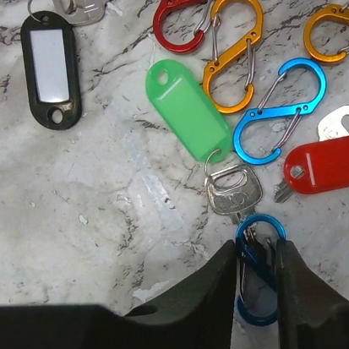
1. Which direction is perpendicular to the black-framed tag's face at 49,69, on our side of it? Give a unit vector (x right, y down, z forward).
[-0.30, 0.03, -0.95]
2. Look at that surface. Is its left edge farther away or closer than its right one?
Farther away
